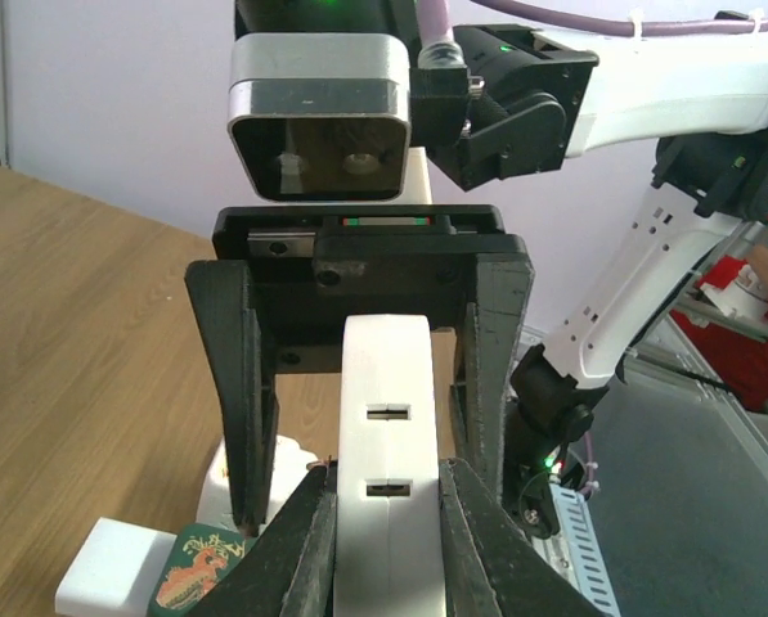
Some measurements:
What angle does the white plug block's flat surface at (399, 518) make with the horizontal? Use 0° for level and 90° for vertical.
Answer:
32°.
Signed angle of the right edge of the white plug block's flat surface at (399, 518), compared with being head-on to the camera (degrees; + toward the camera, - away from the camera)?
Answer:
-4
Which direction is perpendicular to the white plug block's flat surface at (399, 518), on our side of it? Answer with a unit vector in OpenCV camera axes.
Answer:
[0.04, -0.49, -0.87]
